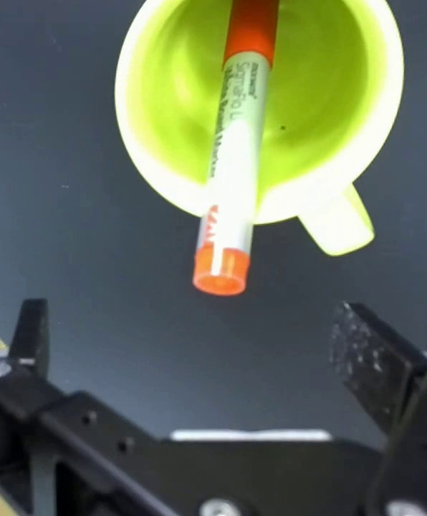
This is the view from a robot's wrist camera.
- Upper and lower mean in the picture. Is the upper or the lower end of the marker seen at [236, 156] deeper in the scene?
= upper
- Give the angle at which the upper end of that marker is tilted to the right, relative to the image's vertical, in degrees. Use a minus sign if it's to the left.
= 7
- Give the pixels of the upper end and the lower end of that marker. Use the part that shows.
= [254, 0] and [220, 295]
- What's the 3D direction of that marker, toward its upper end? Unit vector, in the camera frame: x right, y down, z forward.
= x=0.11, y=-0.91, z=0.40
